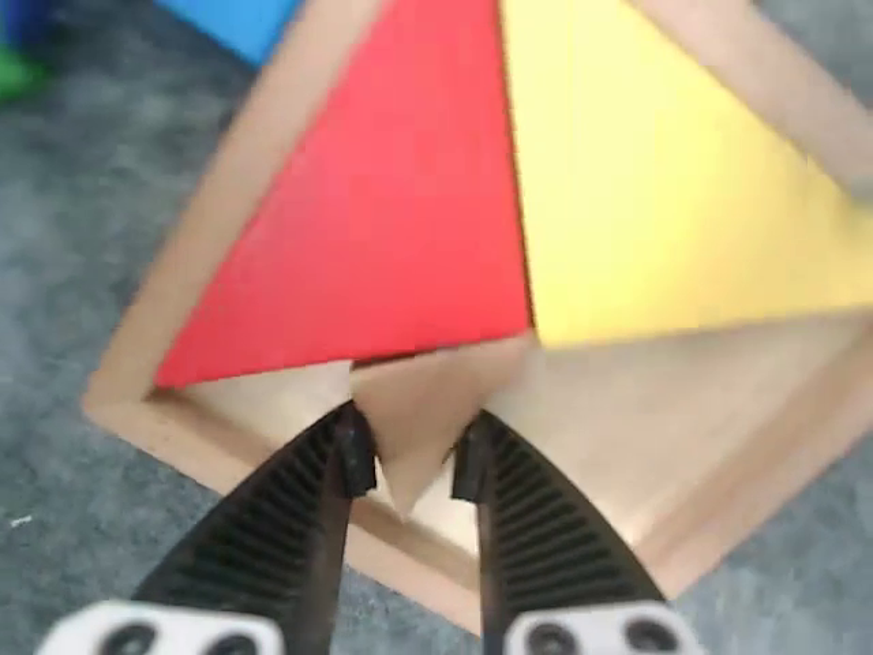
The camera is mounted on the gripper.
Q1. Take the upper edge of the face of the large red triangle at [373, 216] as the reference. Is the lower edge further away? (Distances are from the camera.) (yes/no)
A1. yes

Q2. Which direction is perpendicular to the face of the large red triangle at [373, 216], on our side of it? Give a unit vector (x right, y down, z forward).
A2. [-0.02, 0.37, -0.93]

